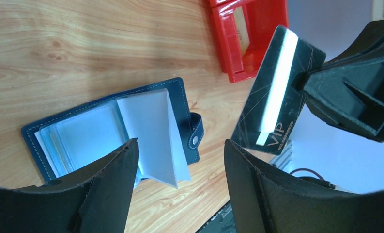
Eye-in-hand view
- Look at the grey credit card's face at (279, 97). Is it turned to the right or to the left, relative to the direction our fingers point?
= right
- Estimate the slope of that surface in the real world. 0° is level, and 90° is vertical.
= 31 deg
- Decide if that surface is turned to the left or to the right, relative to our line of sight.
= right
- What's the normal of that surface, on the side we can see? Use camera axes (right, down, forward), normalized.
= [0.39, 0.29, -0.88]
